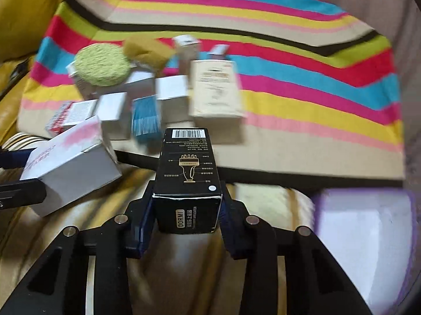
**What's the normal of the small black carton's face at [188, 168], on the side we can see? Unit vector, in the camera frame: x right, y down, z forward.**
(0.07, -0.77, -0.64)

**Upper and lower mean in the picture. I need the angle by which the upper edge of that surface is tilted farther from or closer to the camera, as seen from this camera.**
47° farther

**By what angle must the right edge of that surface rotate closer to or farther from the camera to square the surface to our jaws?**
Turn it 1° farther from the camera

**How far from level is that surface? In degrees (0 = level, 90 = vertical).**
23°

